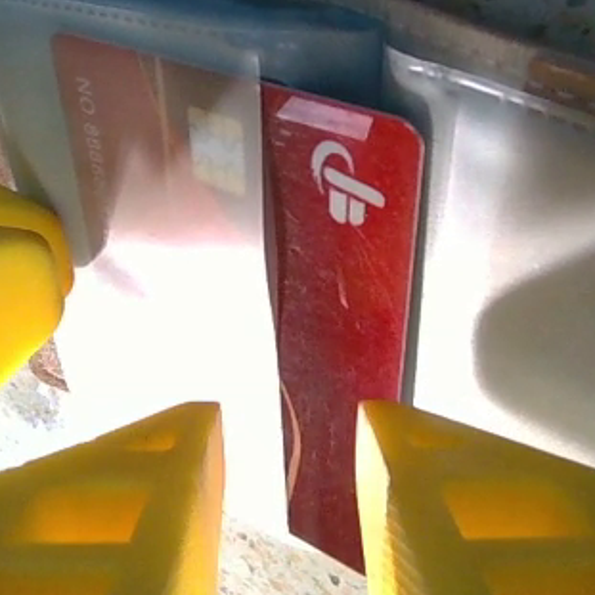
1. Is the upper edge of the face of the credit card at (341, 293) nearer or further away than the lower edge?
Nearer.
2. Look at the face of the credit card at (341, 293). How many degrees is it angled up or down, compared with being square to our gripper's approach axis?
Down by 6°.
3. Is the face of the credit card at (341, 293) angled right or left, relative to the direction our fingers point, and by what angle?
Left by 30°.
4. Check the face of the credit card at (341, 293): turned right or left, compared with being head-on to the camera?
Left.
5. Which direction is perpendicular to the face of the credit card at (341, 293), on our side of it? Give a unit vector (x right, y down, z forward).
(-0.49, 0.59, -0.64)
